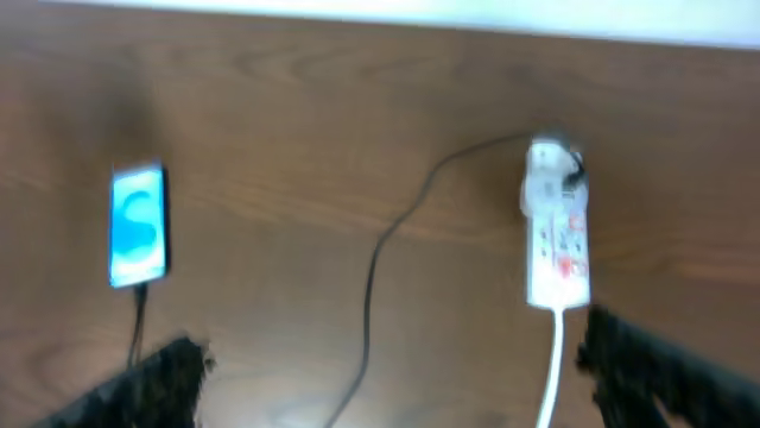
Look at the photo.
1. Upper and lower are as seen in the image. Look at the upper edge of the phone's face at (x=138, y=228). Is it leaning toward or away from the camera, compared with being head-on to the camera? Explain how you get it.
Normal (right, down, forward): (-0.08, -0.32, -0.94)
Result: away
